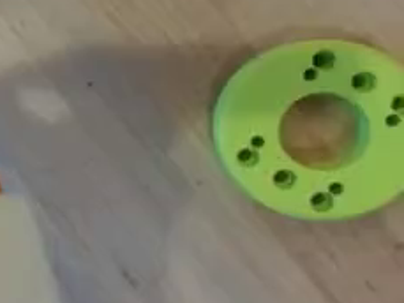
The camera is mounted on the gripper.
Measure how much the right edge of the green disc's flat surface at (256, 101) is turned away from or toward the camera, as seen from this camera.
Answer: 14° away from the camera
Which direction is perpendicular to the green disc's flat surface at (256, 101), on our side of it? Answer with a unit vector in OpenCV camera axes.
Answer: (0.18, 0.13, -0.98)
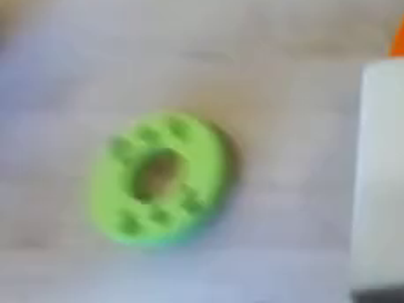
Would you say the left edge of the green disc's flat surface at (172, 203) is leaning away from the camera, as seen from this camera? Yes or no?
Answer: Yes
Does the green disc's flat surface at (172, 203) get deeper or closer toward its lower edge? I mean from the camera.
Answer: Closer
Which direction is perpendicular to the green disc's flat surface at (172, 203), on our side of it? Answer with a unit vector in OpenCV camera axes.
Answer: (-0.43, -0.24, -0.87)
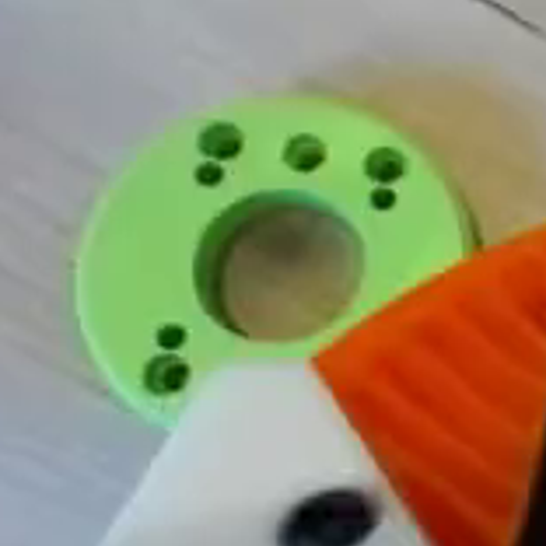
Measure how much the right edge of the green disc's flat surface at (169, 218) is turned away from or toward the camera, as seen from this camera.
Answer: 14° toward the camera
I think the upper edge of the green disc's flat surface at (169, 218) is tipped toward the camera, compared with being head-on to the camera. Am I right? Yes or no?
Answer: No
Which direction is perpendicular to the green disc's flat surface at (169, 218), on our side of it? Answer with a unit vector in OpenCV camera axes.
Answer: (-0.18, -0.19, -0.97)
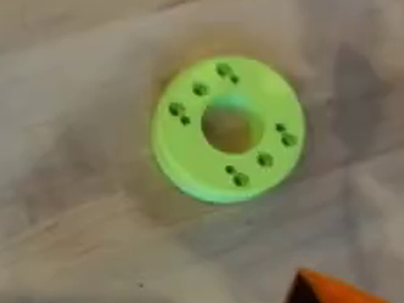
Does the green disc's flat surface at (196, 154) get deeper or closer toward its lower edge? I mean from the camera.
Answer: Closer
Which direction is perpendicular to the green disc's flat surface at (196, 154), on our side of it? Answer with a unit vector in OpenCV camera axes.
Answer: (0.33, -0.45, -0.83)
